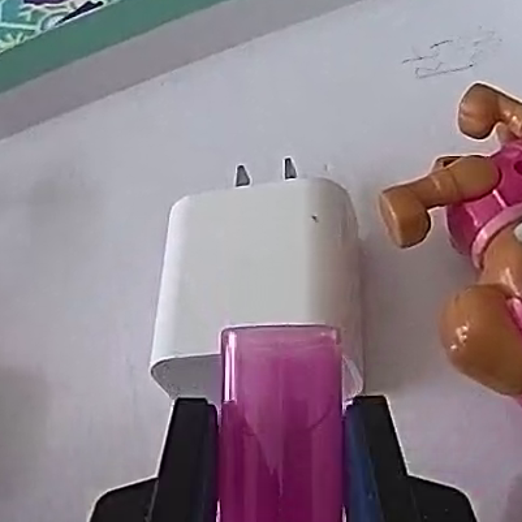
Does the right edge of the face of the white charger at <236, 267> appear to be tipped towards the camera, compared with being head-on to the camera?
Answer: yes
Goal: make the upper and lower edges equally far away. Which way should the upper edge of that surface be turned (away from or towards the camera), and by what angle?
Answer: turn it towards the camera by 32°
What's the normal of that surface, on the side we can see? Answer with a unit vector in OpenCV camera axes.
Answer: x=-0.28, y=-0.52, z=-0.81
